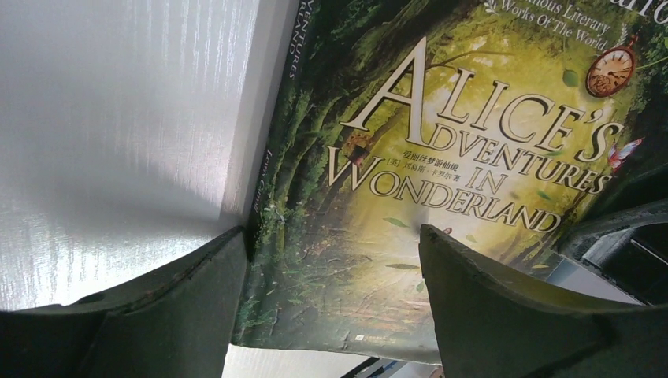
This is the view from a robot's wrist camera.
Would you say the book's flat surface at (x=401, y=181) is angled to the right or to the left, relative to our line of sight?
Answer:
to the right
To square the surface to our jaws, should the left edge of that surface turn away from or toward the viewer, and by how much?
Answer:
turn it away from the viewer by 8°
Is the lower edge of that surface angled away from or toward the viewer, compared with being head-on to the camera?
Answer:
away from the viewer
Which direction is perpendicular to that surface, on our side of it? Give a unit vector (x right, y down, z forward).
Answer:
x=0.13, y=0.51, z=-0.85
